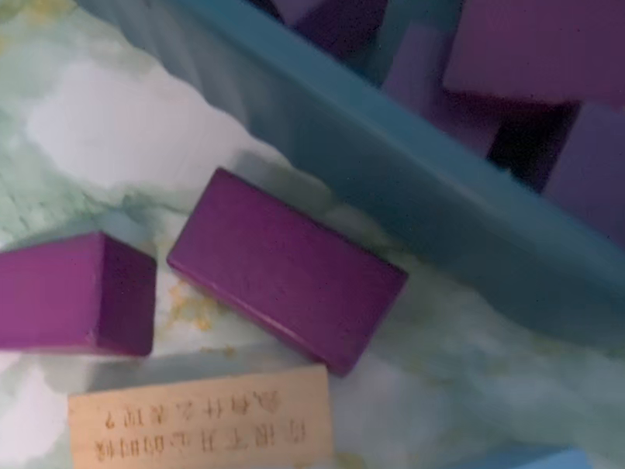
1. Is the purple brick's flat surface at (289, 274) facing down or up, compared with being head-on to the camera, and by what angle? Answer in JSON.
{"direction": "up", "degrees": 15}
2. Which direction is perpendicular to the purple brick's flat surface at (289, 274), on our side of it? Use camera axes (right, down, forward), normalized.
(0.07, -0.31, -0.95)
